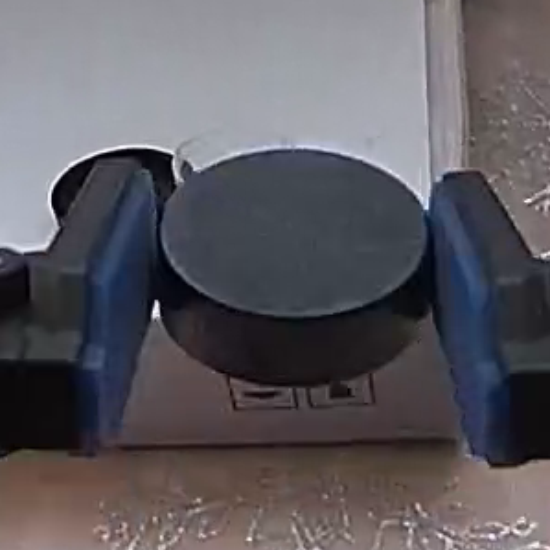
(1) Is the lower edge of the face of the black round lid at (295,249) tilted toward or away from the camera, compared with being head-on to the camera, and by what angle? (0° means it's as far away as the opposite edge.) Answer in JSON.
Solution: {"direction": "toward", "degrees": 48}
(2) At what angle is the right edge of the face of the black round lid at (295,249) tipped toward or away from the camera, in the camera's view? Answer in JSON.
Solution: {"direction": "toward", "degrees": 3}
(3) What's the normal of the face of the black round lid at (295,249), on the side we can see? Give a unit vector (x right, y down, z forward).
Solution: [-0.04, -0.73, -0.68]
